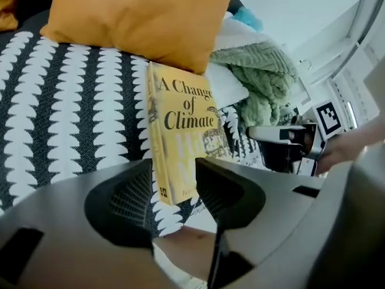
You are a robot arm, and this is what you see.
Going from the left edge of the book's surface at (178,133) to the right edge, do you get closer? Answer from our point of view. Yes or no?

no

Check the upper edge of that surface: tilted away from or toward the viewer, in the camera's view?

away

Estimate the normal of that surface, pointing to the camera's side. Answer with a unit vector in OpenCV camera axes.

(0.64, -0.12, -0.76)

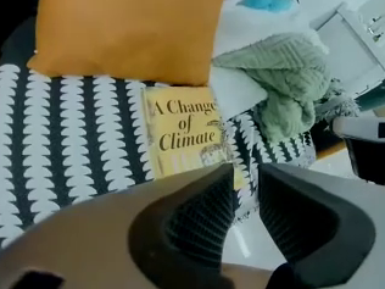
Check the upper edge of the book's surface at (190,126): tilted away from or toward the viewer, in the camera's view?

away

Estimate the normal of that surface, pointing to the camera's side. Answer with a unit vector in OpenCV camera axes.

(0.37, -0.27, -0.89)

